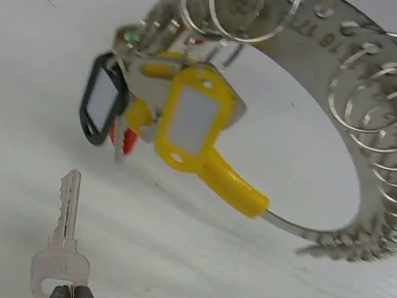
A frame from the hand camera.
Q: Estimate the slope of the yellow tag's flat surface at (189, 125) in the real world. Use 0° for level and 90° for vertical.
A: 73°
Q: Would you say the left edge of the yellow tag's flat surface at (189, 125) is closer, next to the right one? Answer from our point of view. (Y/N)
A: N
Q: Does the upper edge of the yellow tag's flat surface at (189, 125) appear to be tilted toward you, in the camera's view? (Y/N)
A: Y
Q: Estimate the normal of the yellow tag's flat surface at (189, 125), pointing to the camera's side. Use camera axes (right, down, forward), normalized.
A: [-0.41, 0.40, -0.82]
